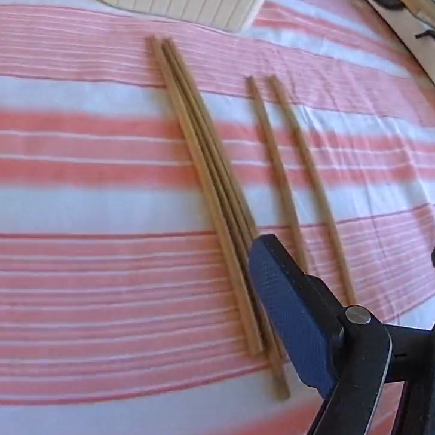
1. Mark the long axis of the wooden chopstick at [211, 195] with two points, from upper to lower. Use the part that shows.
[153, 38] and [257, 354]
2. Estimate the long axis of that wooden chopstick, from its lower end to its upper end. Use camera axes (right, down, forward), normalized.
x=-0.30, y=-0.90, z=0.30
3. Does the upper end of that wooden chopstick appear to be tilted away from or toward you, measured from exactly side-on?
Away from me
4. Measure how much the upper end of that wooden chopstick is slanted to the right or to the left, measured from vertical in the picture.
18° to the left
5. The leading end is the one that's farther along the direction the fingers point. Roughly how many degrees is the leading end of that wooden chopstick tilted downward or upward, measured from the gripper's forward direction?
40° upward
